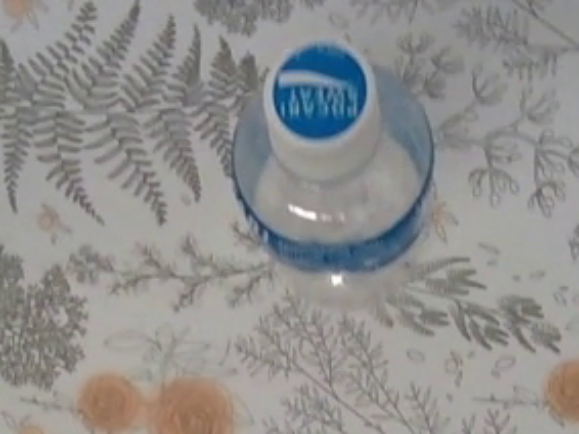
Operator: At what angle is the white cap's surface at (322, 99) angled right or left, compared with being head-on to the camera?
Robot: left by 5 degrees
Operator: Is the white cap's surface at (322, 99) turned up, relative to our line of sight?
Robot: yes
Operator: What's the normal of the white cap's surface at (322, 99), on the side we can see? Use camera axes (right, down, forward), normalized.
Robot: [-0.11, -0.25, -0.96]
